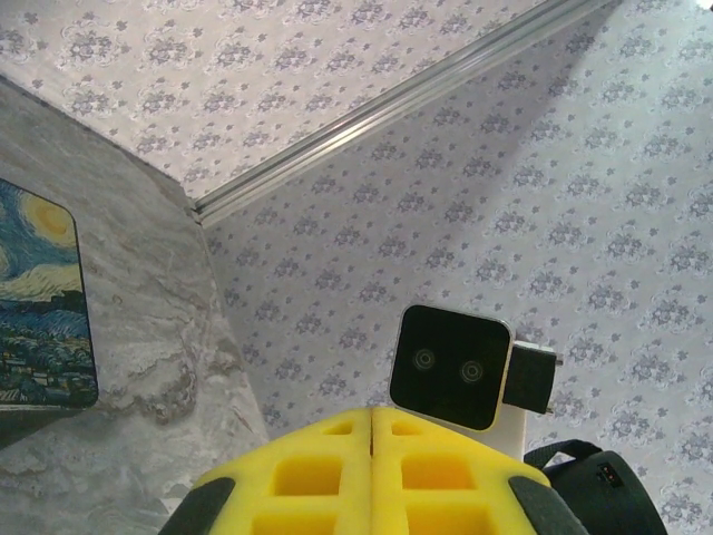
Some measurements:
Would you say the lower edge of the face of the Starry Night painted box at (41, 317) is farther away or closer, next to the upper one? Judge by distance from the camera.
Closer.
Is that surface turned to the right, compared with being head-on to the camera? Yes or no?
Yes.
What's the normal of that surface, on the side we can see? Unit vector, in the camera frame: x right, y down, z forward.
[0.88, -0.45, -0.16]
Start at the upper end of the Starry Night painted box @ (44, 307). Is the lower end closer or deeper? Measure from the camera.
Closer.
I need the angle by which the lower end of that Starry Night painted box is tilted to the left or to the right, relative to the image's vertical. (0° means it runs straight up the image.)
Right by 4°.
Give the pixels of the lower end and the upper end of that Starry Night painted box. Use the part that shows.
(52, 434) and (37, 181)
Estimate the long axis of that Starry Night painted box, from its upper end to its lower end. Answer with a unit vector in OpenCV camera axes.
[0.35, 0.84, -0.42]
